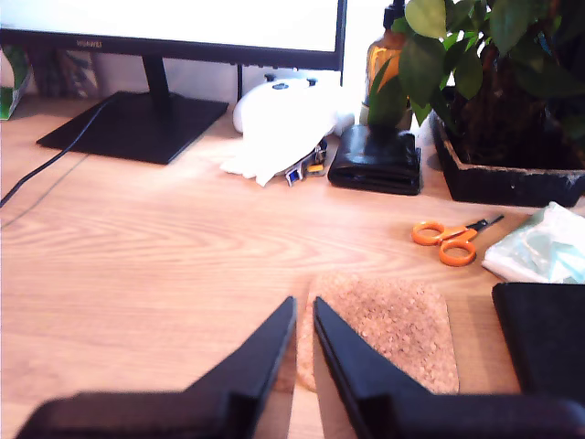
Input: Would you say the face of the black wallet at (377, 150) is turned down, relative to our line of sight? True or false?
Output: False
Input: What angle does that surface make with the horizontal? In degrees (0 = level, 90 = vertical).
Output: 2 deg
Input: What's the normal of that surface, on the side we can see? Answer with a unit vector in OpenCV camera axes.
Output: [0.01, -0.78, -0.62]
